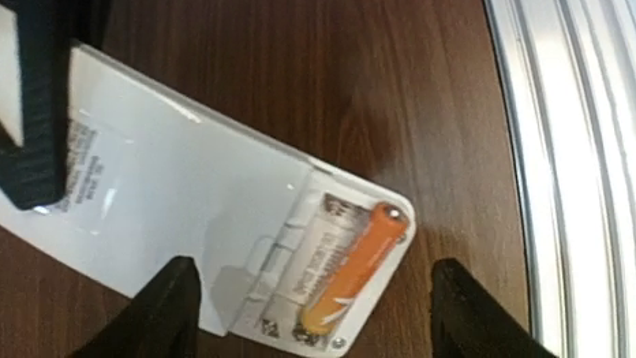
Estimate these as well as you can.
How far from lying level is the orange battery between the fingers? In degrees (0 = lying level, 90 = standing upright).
14°.
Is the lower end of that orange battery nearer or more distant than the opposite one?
More distant.
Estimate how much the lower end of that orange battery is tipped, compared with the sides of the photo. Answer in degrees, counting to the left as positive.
37
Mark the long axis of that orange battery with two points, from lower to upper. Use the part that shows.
(304, 335) and (399, 209)
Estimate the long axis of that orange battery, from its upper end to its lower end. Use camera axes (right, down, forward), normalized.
(-0.52, 0.81, 0.27)
